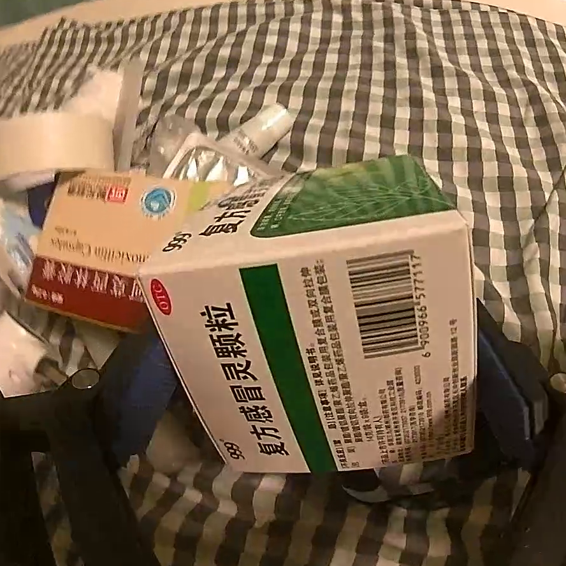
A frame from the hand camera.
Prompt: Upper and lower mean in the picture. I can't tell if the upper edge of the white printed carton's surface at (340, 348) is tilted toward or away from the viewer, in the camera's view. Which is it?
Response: Toward.

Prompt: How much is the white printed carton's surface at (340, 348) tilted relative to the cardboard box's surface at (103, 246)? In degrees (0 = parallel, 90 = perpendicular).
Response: 41°.

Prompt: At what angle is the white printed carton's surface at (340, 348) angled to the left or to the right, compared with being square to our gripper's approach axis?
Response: Left by 3°.

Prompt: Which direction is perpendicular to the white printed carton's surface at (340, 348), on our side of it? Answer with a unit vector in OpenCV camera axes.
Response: x=-0.14, y=0.46, z=-0.88

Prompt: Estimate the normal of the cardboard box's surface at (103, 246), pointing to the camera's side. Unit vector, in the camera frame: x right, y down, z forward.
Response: x=-0.08, y=-0.23, z=-0.97

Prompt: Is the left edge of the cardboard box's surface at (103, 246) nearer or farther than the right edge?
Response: Farther.

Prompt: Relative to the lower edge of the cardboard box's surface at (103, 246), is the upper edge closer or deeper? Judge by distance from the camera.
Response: Deeper.

